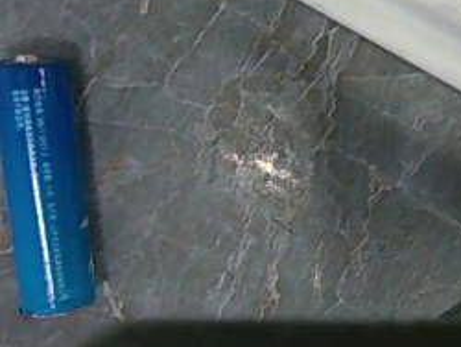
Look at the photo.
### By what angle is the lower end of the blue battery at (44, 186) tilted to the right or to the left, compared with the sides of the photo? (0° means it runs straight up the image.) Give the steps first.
Ends: lower (59, 315); upper (30, 57)
Result: to the right by 6 degrees

